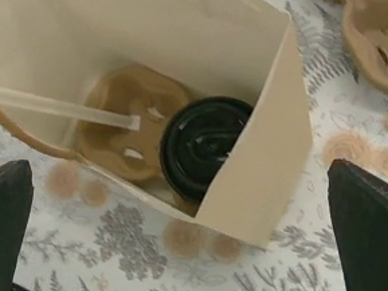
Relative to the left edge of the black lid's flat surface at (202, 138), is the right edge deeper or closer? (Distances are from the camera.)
closer
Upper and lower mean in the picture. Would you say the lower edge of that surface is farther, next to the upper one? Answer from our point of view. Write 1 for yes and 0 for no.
0
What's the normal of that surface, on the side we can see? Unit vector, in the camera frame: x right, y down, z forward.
(-0.26, -0.34, -0.91)
